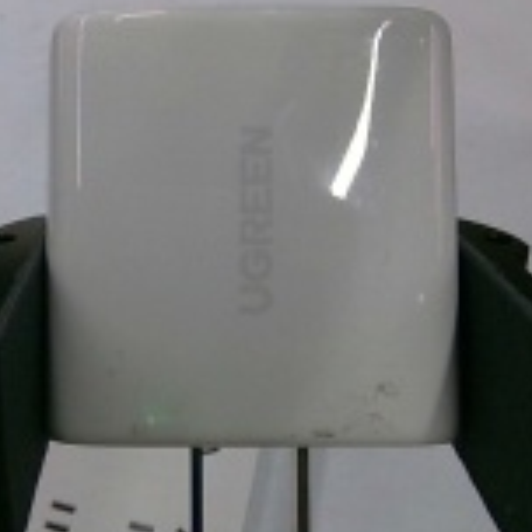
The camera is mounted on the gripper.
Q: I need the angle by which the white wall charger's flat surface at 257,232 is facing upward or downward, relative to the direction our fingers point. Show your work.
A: Normal (right, down, forward): x=0.09, y=-0.02, z=-1.00
Fingers: x=-0.11, y=-0.32, z=0.94
Result: upward by 19 degrees
